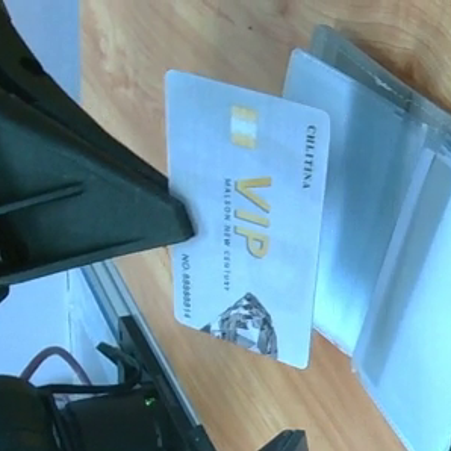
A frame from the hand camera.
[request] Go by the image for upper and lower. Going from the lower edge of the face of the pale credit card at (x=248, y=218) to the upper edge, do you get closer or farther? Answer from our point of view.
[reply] closer
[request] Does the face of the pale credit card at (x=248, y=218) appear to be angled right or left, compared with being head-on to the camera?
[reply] left
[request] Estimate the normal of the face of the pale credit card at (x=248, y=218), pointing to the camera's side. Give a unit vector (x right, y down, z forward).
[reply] (-0.55, 0.32, -0.77)
